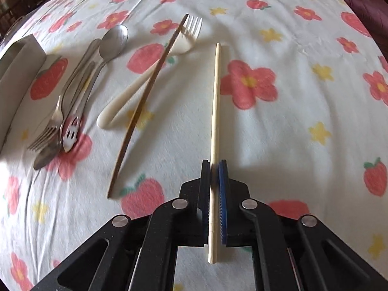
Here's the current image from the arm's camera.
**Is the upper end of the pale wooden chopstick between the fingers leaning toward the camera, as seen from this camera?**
No.

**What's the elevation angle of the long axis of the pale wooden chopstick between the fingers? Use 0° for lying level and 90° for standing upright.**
1°.

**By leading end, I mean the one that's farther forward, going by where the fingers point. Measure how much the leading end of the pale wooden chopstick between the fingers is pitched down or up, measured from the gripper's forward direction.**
Up by 47°.

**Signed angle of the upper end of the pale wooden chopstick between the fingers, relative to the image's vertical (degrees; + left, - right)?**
-1

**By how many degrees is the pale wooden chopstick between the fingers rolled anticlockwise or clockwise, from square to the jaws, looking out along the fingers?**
Clockwise by 1°.

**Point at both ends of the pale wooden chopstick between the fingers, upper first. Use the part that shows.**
[216, 43] and [212, 263]

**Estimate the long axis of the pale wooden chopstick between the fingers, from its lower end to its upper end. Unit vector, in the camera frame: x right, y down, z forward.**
x=0.06, y=-0.94, z=0.34

